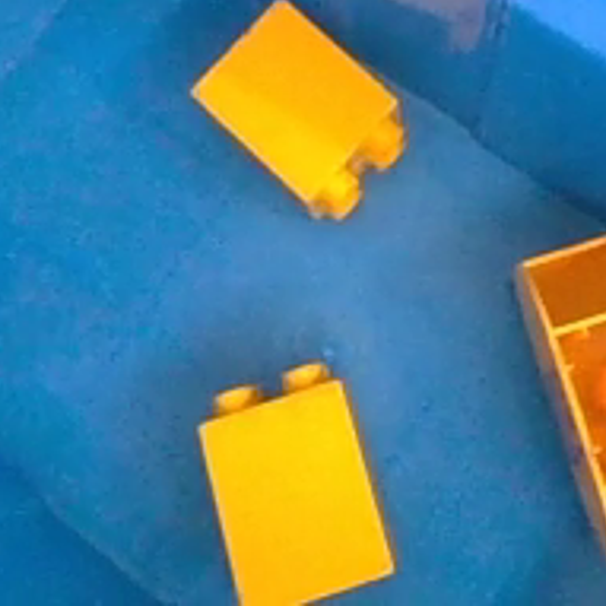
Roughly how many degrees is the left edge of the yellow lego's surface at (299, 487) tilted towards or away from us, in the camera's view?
Away from us by 5°.
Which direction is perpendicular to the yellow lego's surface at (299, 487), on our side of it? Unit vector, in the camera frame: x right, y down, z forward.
[-0.08, -0.07, -0.99]
